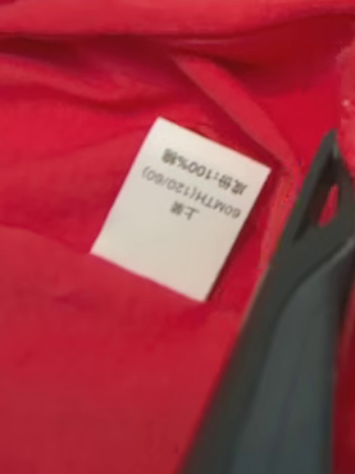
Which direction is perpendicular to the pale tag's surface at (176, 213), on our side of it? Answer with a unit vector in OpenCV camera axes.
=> (-0.26, 0.21, -0.94)
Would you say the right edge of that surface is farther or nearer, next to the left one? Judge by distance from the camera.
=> Nearer
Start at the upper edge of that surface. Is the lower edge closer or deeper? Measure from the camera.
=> Deeper
